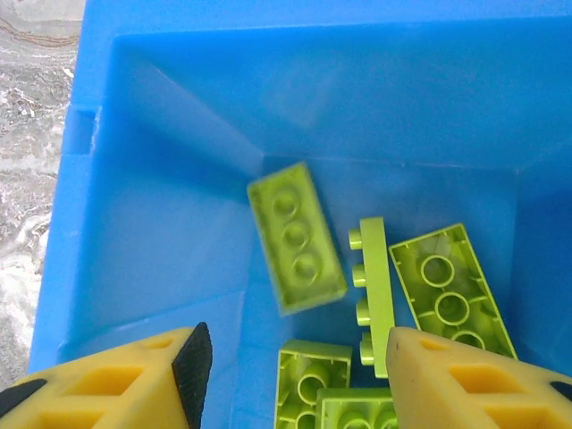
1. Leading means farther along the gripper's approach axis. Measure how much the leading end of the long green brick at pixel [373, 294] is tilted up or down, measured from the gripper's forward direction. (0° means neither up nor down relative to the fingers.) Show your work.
Ends: upper [369, 218]; lower [378, 377]
Axis, lower to upper (right, down, forward): [-0.04, -0.99, 0.10]
Fingers: [0.02, -0.43, 0.90]
Result: 59° up
